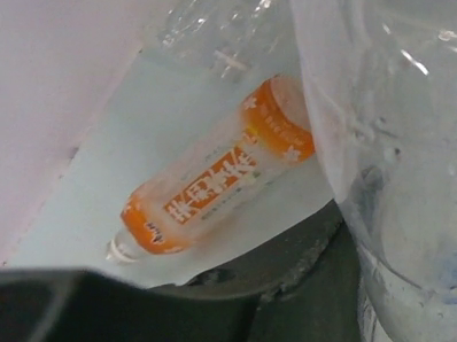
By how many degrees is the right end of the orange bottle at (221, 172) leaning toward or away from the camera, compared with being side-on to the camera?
Toward by 35 degrees.

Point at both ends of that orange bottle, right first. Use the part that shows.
(309, 94) and (116, 265)

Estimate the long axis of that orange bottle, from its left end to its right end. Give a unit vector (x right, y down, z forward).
(0.60, -0.59, -0.54)

